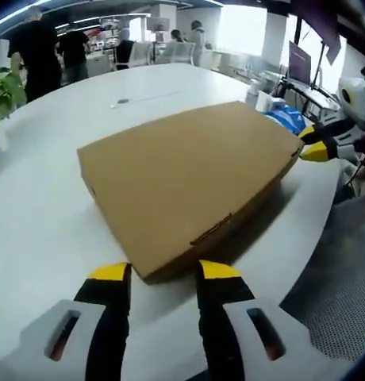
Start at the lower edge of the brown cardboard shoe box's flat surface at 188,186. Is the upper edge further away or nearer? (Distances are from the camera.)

Further away

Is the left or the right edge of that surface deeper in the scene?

Right

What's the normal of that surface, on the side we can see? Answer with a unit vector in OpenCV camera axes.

x=0.11, y=-0.59, z=-0.80

